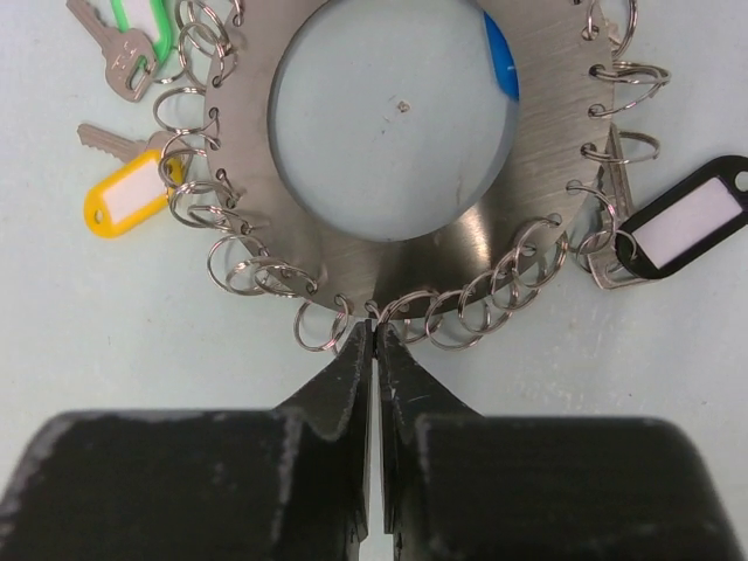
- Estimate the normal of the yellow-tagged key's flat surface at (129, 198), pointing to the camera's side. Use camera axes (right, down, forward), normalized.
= (-0.13, 0.06, -0.99)
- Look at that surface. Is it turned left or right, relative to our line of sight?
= left
